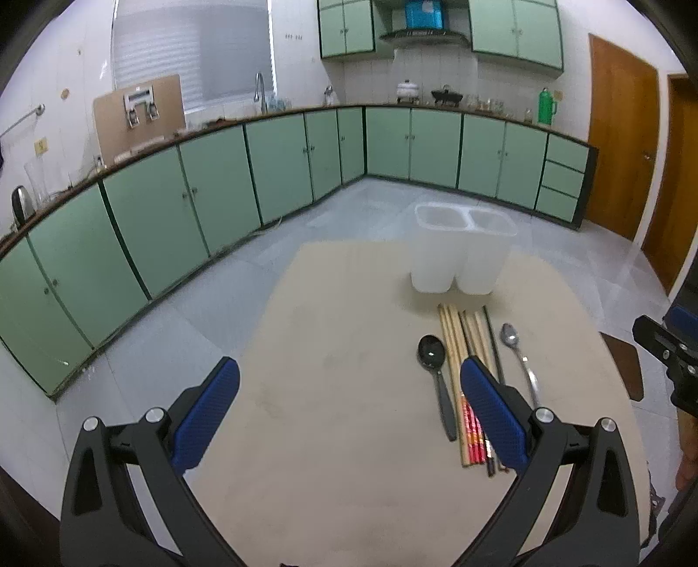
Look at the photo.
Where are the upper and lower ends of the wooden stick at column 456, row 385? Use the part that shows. column 441, row 303 and column 465, row 466
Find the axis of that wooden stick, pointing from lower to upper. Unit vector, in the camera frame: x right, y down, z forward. [0.10, -0.63, 0.77]
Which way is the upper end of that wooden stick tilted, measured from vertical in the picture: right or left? left
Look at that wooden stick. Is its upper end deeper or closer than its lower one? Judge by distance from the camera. deeper
